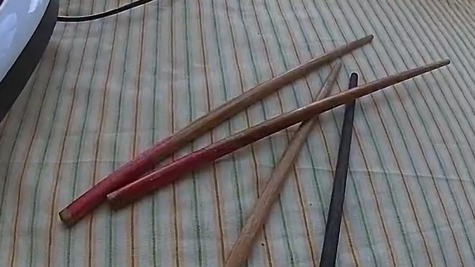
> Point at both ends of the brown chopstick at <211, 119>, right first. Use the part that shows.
<373, 36> and <61, 220>
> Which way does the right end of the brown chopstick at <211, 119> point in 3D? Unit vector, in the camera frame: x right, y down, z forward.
[0.74, -0.46, 0.48]
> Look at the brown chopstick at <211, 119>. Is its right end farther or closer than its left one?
farther
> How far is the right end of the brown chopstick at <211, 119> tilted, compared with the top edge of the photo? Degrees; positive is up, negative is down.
30
